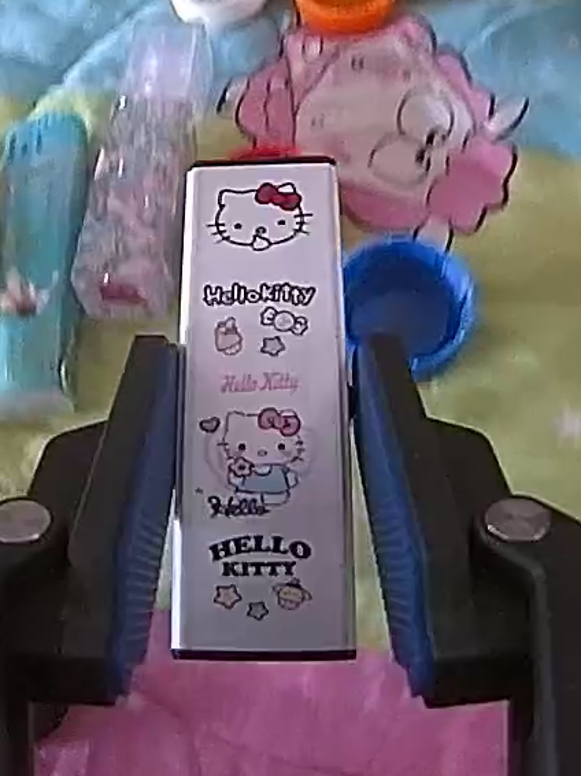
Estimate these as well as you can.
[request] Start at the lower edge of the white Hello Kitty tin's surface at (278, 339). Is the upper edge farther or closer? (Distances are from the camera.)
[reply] farther
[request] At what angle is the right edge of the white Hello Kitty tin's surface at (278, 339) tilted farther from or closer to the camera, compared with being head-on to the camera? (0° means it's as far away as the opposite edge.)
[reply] closer to the camera by 3 degrees
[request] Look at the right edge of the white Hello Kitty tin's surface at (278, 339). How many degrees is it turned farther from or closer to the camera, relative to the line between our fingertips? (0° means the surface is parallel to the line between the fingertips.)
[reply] closer to the camera by 4 degrees
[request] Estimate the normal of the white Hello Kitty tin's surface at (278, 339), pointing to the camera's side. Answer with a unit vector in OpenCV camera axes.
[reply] x=-0.04, y=-0.33, z=-0.94
